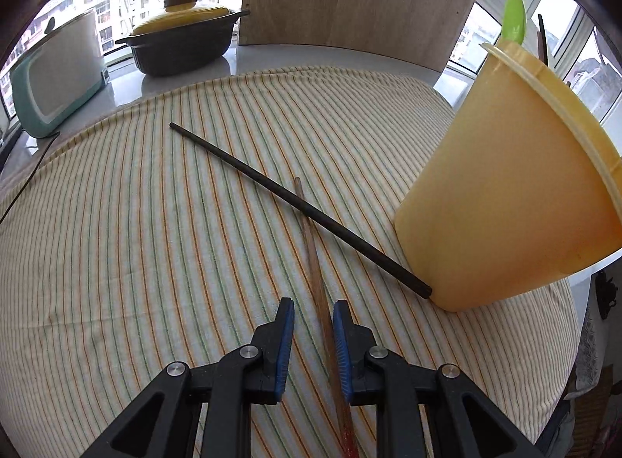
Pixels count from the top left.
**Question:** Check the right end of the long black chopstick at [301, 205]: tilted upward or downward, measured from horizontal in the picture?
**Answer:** Down.

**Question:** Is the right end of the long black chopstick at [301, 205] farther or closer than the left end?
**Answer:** Closer.

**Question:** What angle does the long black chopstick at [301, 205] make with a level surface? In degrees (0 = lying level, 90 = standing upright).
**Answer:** 2 degrees.

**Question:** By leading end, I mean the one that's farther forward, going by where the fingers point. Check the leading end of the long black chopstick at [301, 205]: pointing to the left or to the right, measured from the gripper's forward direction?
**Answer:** Left.

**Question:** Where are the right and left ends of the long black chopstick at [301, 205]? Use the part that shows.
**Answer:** [430, 295] and [169, 123]

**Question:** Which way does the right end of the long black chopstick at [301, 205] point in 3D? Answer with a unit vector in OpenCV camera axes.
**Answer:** x=0.81, y=0.56, z=-0.19

